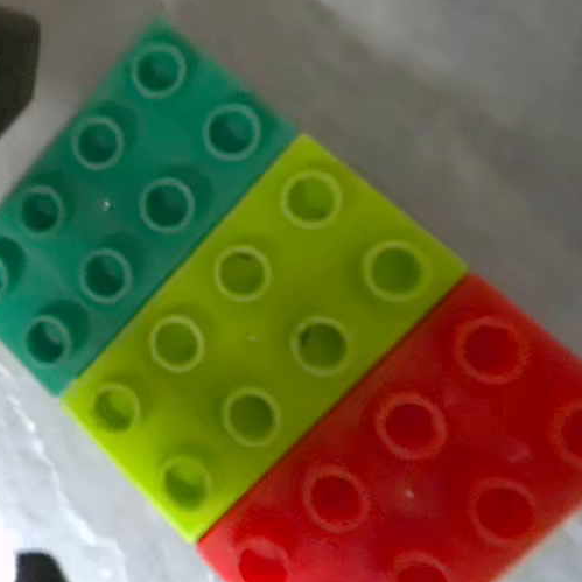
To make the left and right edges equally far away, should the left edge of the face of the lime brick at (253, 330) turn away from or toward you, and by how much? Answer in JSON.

{"turn": "away", "degrees": 1}

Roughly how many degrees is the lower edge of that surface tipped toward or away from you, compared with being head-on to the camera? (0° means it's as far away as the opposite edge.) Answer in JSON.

{"direction": "away", "degrees": 6}

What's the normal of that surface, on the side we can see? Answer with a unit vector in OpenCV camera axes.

x=0.06, y=0.06, z=-1.00

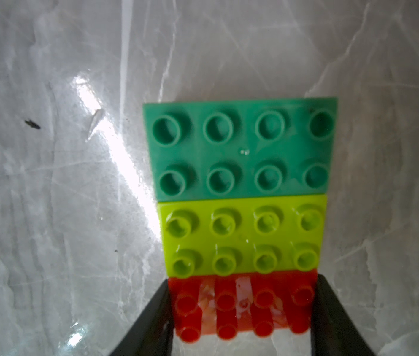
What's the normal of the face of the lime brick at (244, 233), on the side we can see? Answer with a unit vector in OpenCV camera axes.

x=-0.04, y=0.30, z=-0.95

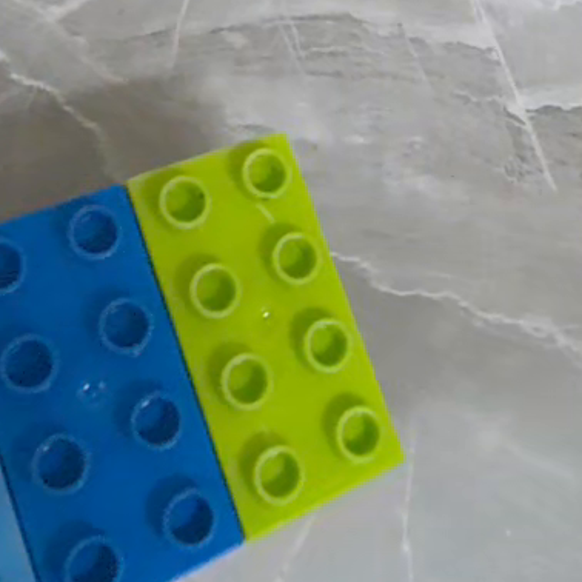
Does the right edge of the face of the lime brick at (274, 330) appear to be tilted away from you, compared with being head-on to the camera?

Yes

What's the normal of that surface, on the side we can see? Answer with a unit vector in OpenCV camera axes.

x=0.23, y=-0.17, z=-0.96

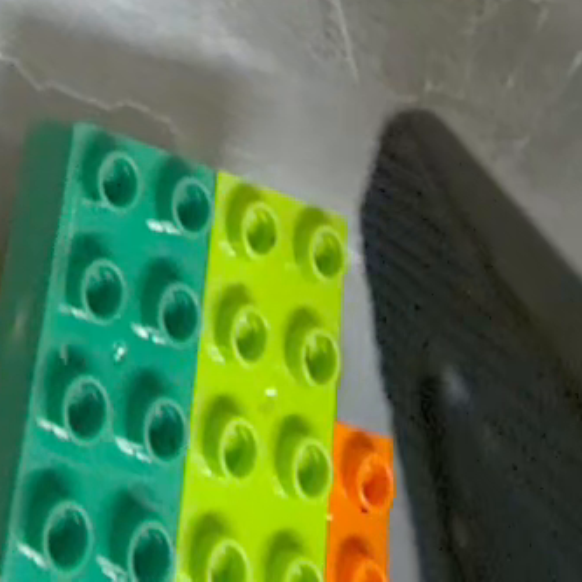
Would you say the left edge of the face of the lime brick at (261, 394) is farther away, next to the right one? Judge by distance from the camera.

No

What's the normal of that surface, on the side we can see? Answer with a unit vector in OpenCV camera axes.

x=0.64, y=0.05, z=-0.77

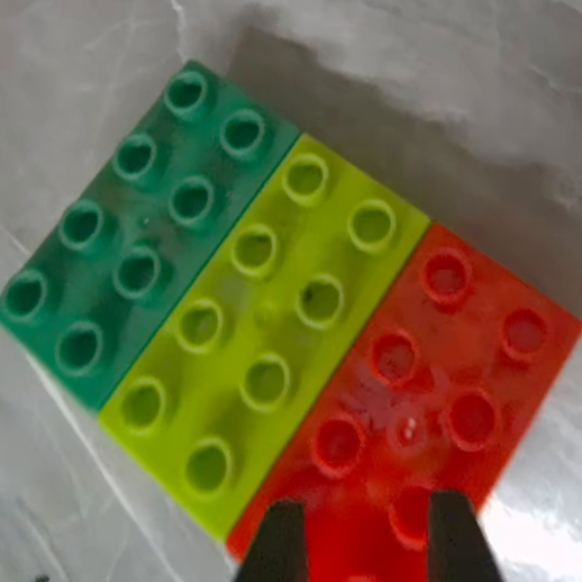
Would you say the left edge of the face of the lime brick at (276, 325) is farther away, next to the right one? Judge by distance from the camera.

Yes

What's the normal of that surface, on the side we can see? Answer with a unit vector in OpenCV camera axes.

x=-0.23, y=-0.21, z=-0.95

